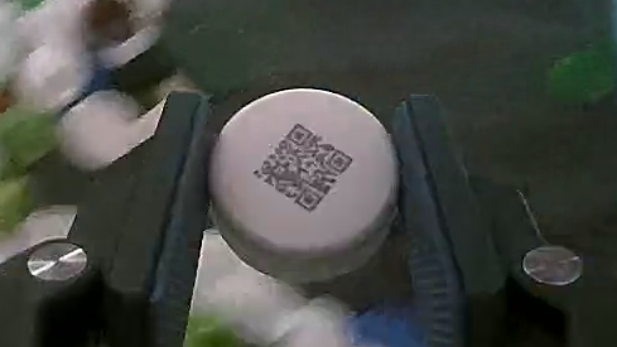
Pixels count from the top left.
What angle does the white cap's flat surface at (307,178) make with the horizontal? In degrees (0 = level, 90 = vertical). 7°
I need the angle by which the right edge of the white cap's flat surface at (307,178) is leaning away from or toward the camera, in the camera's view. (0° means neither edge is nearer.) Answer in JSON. {"direction": "away", "degrees": 4}
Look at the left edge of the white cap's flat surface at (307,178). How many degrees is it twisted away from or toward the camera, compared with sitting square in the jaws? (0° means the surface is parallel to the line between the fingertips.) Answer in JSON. {"direction": "toward", "degrees": 2}
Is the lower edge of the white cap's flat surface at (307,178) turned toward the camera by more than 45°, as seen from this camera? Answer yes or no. No
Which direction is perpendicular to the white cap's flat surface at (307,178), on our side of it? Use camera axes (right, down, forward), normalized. [0.06, -0.36, -0.93]
